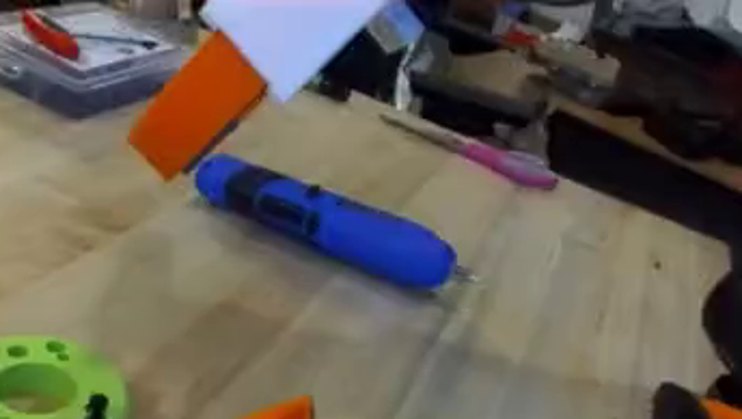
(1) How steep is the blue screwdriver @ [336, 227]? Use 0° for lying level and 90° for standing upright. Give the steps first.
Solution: Ends: right [473, 284]; left [197, 168]
Axis, left to right (right, down, forward): (0.91, 0.38, -0.17)
Up: (0.30, -0.87, -0.39)
Result: 1 degree
